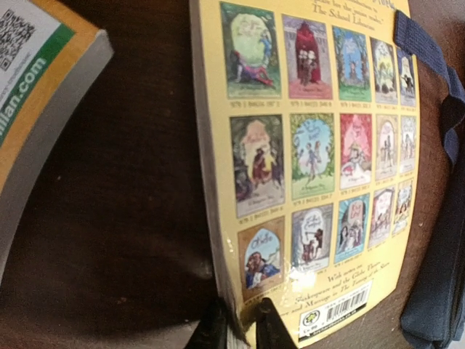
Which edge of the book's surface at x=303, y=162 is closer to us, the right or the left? Left.
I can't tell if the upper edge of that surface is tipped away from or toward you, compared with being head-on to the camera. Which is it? Toward.
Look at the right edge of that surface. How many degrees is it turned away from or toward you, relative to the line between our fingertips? Away by 23°.
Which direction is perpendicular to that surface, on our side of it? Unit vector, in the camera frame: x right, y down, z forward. x=0.36, y=0.18, z=-0.91
